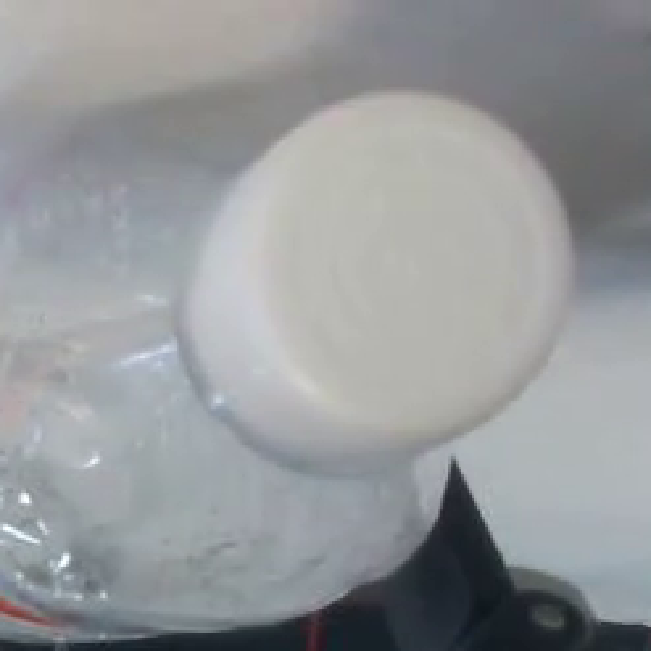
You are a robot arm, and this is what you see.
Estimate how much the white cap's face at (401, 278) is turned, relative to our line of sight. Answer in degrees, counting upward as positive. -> 5
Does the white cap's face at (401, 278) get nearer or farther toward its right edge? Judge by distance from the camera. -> Farther.
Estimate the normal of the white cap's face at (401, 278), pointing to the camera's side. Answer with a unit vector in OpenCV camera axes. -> x=0.23, y=-0.07, z=-0.97
